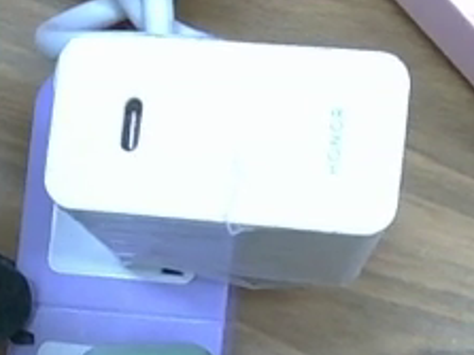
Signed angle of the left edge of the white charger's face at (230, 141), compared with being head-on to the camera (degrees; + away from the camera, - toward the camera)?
5
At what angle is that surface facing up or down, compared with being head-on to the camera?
15° up
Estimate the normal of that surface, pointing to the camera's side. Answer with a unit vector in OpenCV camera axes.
[-0.08, -0.22, -0.97]
